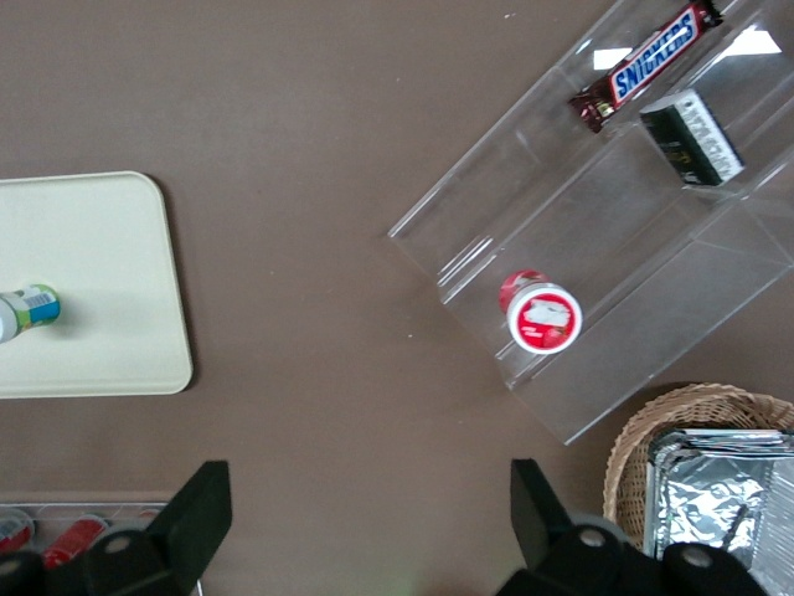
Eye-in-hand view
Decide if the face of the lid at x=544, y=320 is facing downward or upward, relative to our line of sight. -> downward
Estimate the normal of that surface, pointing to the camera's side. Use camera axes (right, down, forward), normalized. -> x=-0.05, y=0.24, z=-0.97
